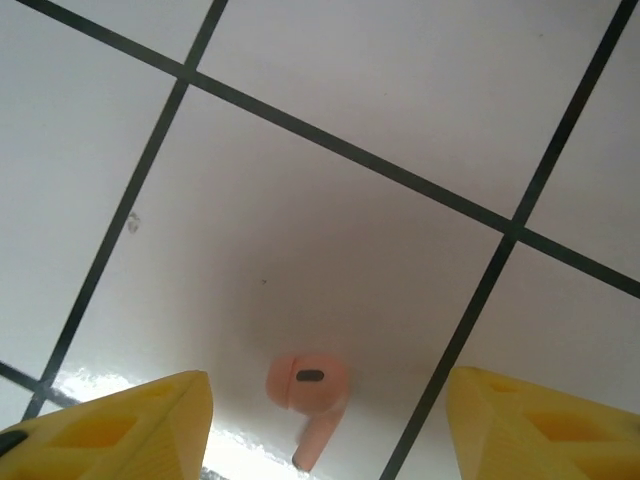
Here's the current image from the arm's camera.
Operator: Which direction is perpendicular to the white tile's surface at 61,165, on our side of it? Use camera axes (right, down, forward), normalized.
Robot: [-0.05, 0.01, -1.00]
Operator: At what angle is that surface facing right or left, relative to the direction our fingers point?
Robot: 2° left
